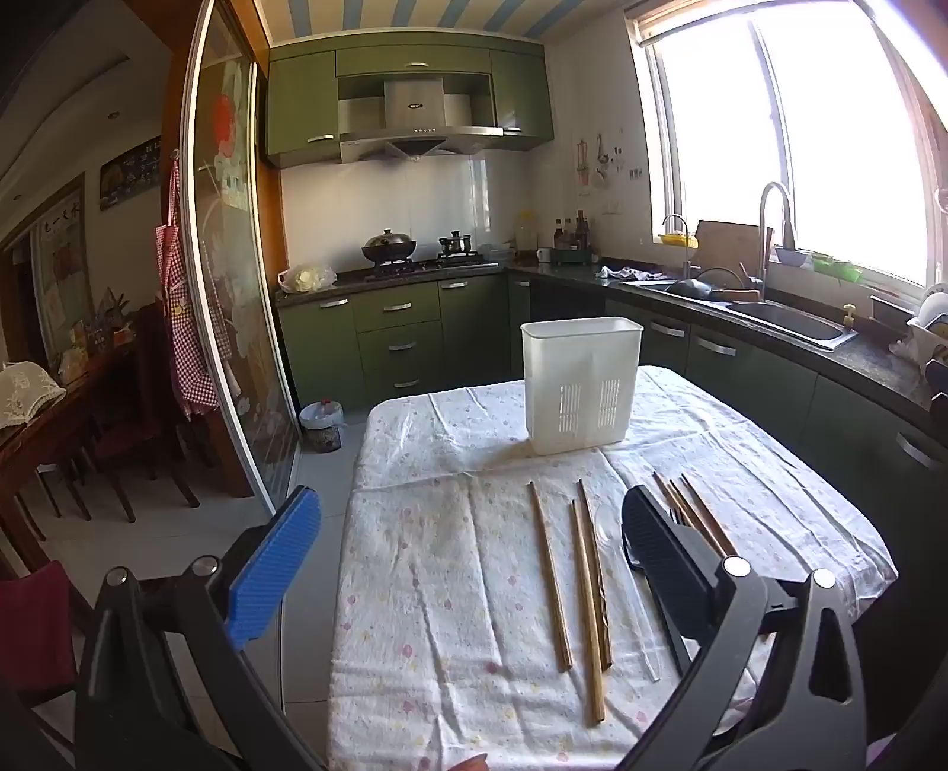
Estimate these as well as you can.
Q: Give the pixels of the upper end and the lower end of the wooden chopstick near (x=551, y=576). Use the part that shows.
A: (x=532, y=480) and (x=567, y=670)
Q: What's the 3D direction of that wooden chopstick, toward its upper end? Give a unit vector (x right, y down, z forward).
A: [0.01, -0.38, 0.93]
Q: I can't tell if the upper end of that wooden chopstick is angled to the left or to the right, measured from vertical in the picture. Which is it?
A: Left.
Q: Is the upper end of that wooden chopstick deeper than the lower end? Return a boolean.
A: True
